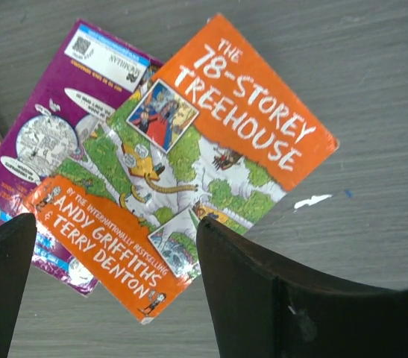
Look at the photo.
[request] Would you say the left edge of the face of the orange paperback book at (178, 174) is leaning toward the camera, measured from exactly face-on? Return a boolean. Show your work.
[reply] Normal (right, down, forward): [0.28, 0.06, -0.96]
Result: True
